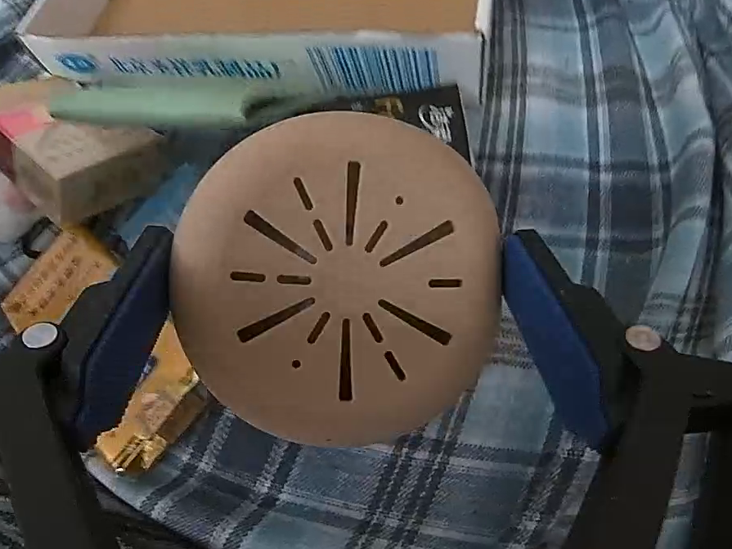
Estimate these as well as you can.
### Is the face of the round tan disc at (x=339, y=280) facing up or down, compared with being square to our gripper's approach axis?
up

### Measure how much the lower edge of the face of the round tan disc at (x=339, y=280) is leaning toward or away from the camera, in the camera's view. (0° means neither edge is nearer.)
away by 1 degree

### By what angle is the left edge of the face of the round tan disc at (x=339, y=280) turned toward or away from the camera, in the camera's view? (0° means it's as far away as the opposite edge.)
toward by 4 degrees

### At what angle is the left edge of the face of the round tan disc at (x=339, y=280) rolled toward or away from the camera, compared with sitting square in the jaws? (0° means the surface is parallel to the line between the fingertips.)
toward by 3 degrees

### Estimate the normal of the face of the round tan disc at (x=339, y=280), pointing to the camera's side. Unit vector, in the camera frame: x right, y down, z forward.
(0.12, 0.01, -0.99)

